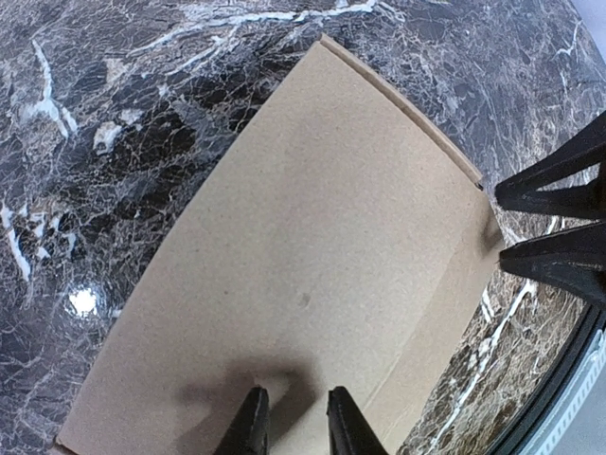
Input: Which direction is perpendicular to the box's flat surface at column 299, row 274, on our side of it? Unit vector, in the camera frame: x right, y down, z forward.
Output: [0.30, -0.02, -0.95]
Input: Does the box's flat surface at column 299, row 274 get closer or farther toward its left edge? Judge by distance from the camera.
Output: Closer
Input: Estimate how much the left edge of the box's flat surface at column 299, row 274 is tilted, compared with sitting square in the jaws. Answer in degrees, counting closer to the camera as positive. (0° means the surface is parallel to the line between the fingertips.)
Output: 17
